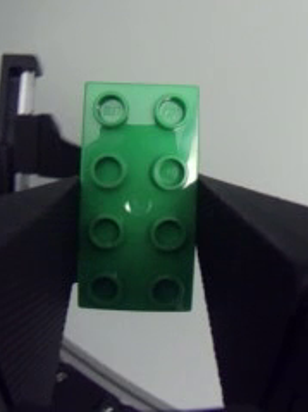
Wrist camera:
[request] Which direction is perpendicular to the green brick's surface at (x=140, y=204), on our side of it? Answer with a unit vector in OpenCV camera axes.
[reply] x=0.04, y=0.16, z=-0.99
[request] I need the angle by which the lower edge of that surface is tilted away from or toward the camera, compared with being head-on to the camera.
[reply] 9° away from the camera
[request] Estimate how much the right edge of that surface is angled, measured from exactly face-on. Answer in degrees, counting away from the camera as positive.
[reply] 0
